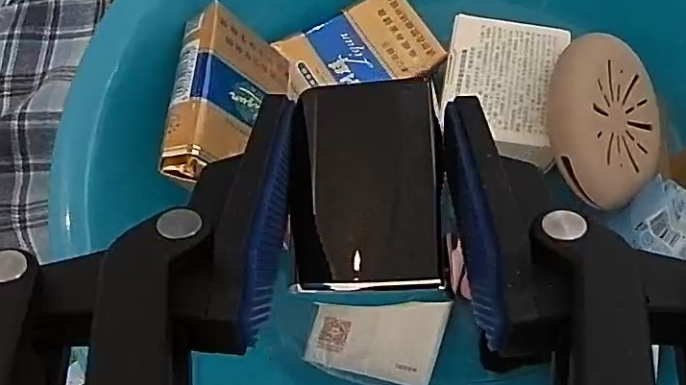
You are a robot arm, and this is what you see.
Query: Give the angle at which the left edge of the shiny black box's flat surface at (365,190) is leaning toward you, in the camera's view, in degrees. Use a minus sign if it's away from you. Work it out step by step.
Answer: Normal (right, down, forward): (-0.12, -0.24, -0.96)
Result: -5
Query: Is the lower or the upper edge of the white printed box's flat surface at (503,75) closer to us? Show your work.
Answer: Normal (right, down, forward): (-0.08, -0.25, -0.97)
Result: Lower.
